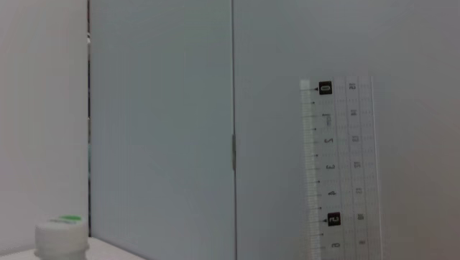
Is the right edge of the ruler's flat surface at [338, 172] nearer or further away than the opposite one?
nearer

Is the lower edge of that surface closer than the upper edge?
no

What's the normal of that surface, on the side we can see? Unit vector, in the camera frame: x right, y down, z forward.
[-0.71, 0.07, -0.70]

